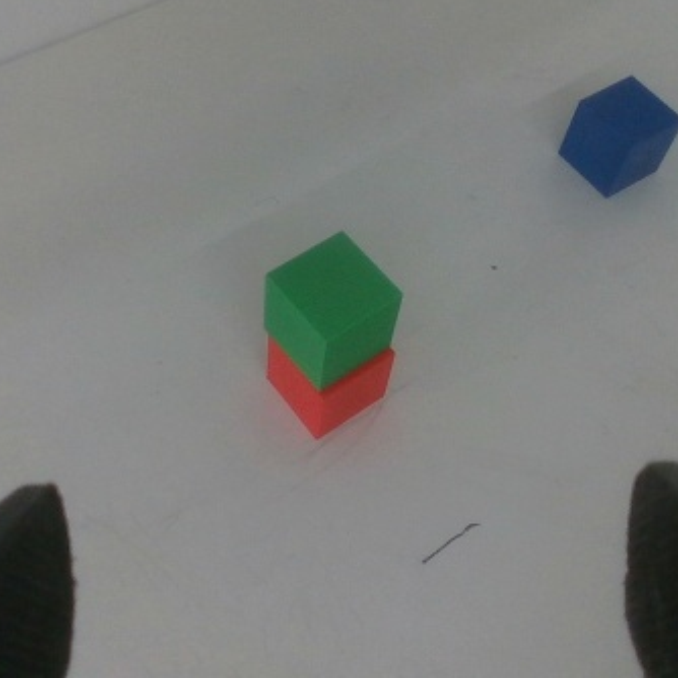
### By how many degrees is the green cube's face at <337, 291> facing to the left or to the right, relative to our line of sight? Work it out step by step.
Normal (right, down, forward): x=0.07, y=-0.45, z=-0.89
Result: Right by 5°

